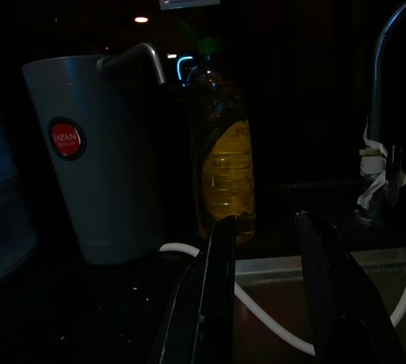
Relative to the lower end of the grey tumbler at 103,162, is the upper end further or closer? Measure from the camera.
closer
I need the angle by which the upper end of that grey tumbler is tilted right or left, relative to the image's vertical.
left by 18°
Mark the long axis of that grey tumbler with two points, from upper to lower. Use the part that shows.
69,56 and 134,258
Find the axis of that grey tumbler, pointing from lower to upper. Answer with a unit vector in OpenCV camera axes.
x=-0.21, y=-0.93, z=-0.29
